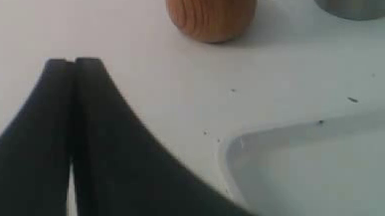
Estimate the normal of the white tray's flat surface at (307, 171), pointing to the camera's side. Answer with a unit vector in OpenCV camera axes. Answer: x=0.00, y=-0.70, z=-0.72
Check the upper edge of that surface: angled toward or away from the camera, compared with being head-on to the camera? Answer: away
